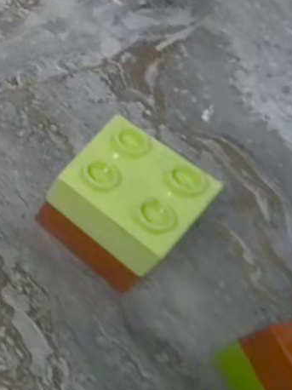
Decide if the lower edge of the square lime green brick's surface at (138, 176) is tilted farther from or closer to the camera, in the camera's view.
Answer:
Closer.
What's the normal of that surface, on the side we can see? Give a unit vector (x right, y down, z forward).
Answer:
(0.32, -0.39, -0.87)
